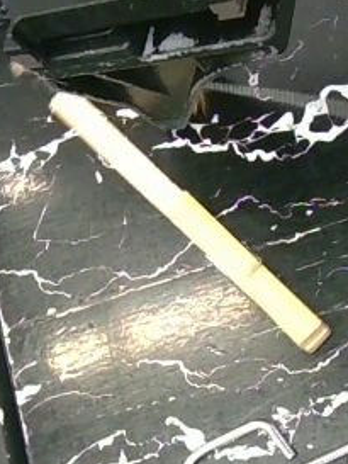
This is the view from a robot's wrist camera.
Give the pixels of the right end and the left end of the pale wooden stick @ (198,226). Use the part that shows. (321,343) and (56,92)
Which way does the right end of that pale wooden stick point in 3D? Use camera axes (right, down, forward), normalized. [0.61, 0.58, -0.55]
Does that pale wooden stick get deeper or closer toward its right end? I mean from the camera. closer
